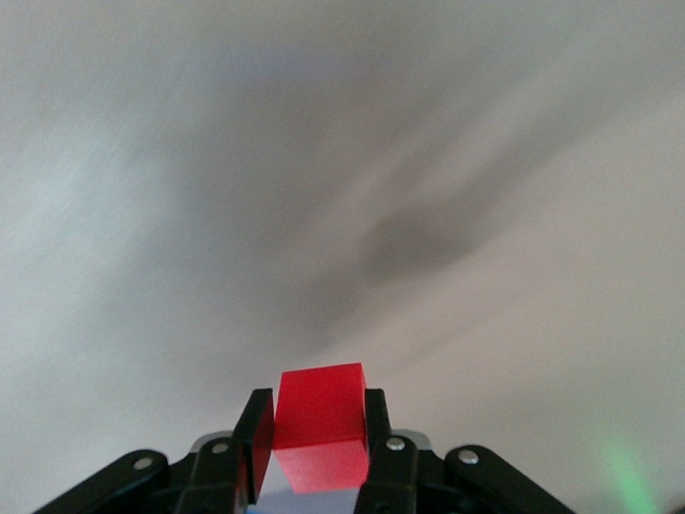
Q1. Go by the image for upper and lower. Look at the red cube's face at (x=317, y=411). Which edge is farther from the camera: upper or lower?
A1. the upper edge

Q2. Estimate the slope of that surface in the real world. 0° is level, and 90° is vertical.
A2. 76 degrees

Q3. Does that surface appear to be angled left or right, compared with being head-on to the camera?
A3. left

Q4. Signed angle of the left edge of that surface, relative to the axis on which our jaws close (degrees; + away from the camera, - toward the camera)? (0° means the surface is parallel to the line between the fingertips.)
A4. 6

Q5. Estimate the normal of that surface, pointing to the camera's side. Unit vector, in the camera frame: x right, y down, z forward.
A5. (-0.11, -0.89, -0.44)

